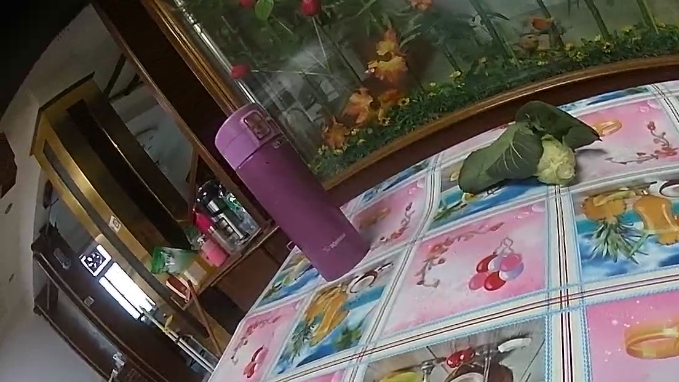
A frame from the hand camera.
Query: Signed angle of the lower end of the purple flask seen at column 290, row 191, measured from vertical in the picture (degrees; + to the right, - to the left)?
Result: 37
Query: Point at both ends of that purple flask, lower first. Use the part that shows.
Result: column 350, row 270 and column 233, row 113
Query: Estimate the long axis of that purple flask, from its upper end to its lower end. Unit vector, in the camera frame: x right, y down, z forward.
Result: x=0.56, y=0.81, z=0.18
